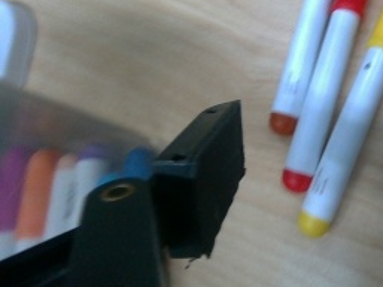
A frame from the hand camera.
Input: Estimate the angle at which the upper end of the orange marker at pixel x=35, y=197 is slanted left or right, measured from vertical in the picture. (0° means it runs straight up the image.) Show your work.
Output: Ends: upper x=44, y=149; lower x=25, y=249
Result: Right by 10 deg.
